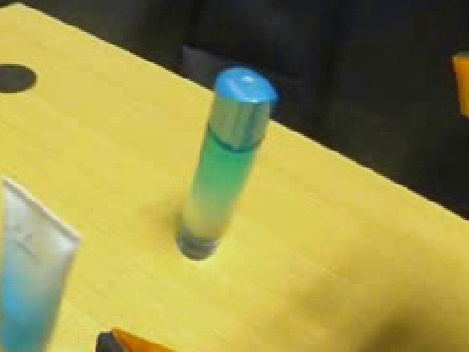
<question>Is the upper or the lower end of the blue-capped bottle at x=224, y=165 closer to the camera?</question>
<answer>upper</answer>
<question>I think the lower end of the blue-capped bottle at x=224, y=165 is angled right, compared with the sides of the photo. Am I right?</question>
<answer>no</answer>
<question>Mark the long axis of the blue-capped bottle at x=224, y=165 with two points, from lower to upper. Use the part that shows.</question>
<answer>x=191, y=259 and x=252, y=69</answer>
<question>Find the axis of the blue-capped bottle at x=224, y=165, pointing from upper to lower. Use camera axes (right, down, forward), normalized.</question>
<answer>[-0.23, 0.77, 0.59]</answer>
